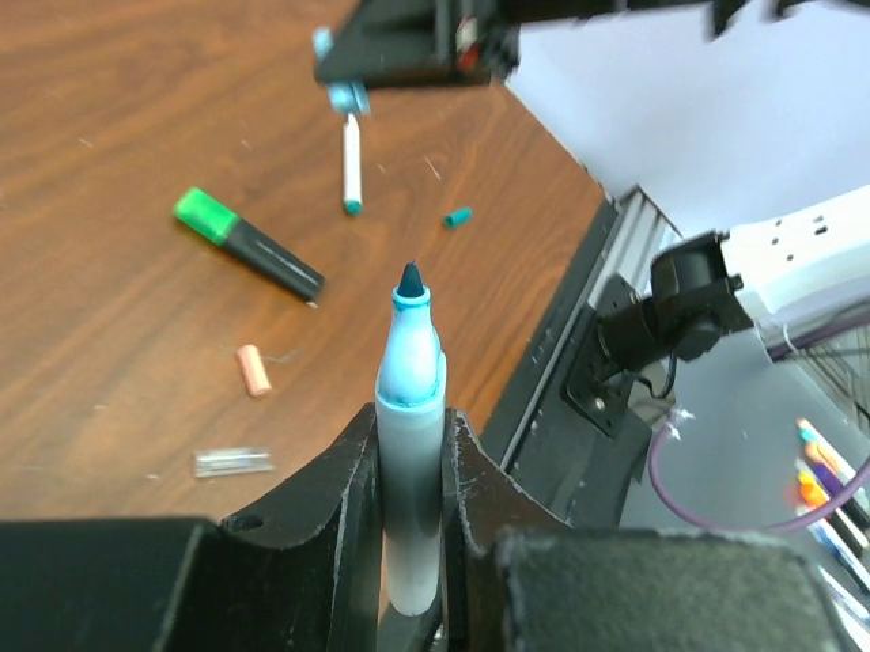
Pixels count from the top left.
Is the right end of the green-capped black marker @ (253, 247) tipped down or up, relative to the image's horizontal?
down
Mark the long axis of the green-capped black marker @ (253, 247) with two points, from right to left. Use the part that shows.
(319, 292) and (181, 198)
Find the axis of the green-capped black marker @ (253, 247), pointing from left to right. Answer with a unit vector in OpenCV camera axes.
x=0.77, y=0.55, z=0.30
